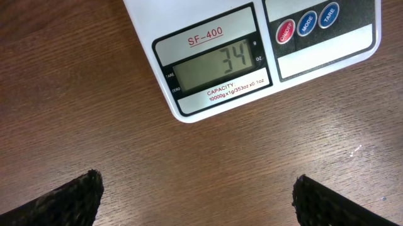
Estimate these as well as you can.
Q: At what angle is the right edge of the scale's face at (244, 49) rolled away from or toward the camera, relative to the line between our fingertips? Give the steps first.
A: Normal (right, down, forward): (0.06, 0.34, -0.94)
Line between the fingertips: (1.00, 0.01, 0.00)
Result: Away by 4 degrees
